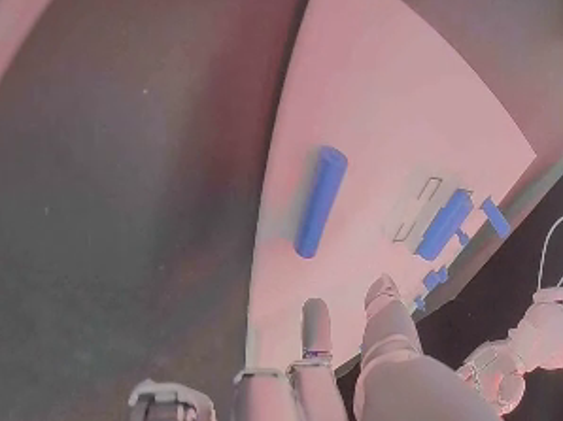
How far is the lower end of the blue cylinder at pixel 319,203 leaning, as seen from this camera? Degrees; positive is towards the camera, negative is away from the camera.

-31

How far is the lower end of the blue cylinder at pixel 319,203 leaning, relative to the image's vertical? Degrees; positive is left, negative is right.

17

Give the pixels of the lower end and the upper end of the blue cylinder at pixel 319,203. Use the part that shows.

303,257 and 336,150

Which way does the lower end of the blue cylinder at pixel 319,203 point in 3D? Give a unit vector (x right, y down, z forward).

[-0.19, 0.81, 0.55]

